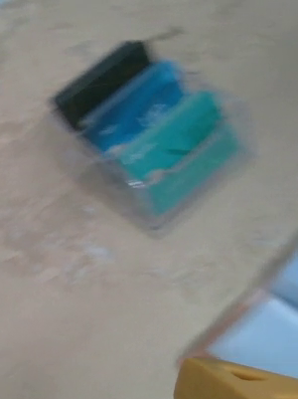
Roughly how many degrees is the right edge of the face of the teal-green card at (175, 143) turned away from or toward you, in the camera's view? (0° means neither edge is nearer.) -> Away from me by 37°.
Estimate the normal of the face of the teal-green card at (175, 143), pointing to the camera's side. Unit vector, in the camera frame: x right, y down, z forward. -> x=0.55, y=-0.05, z=-0.83
